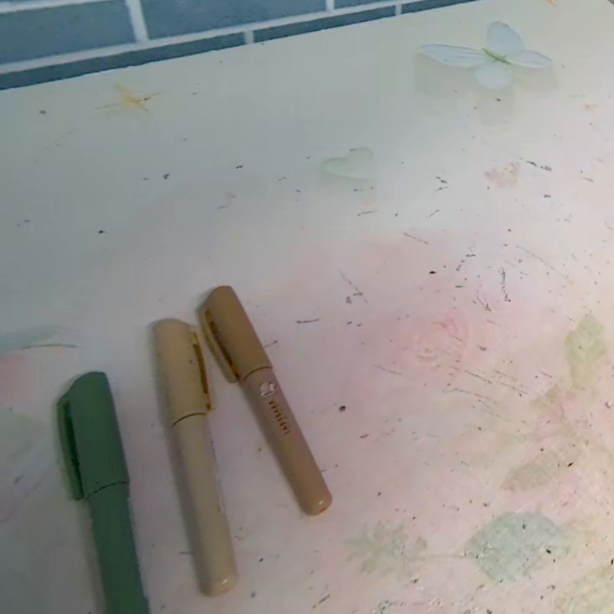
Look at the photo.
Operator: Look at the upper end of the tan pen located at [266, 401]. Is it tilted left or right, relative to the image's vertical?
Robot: Left.
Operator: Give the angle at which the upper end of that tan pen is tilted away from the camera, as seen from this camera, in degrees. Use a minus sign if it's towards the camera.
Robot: 30
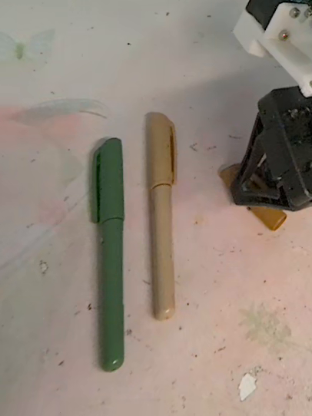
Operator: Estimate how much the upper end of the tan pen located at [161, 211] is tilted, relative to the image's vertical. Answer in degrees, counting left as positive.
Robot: 1
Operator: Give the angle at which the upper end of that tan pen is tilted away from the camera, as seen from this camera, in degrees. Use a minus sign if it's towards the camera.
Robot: 29
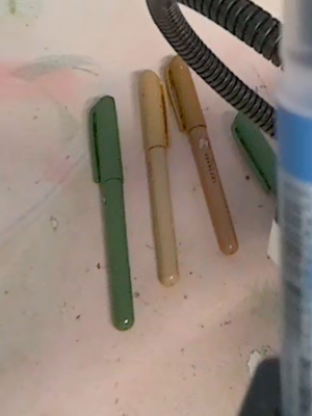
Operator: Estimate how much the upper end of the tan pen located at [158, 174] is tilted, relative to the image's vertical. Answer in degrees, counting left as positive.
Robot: 5
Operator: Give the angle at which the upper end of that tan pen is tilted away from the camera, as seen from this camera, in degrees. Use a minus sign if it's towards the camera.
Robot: 28
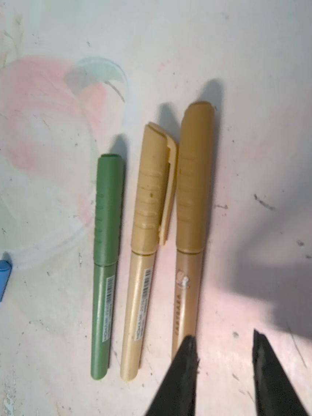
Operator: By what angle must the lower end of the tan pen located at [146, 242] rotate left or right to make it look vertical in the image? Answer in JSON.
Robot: {"turn": "right", "degrees": 9}
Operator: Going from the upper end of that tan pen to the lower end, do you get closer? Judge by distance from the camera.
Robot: Nope.
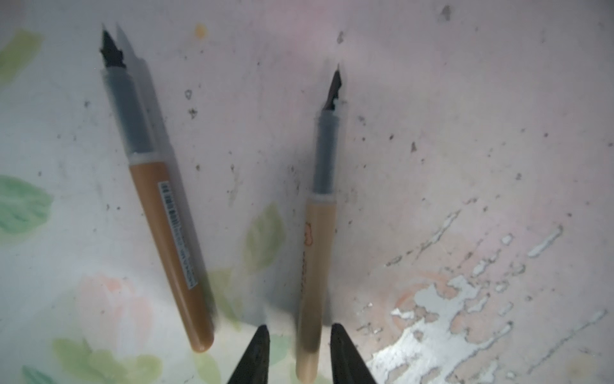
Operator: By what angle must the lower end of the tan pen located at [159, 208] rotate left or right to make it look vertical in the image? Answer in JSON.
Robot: {"turn": "left", "degrees": 18}
